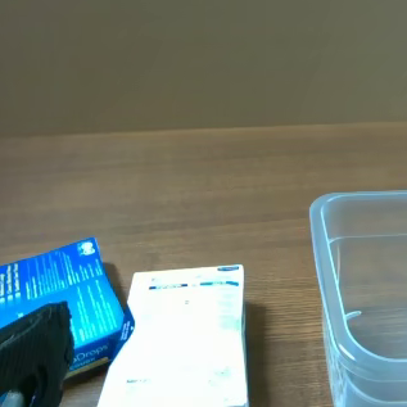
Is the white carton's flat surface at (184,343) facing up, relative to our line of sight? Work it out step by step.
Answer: Normal (right, down, forward): (-0.12, -0.83, -0.55)
Result: yes
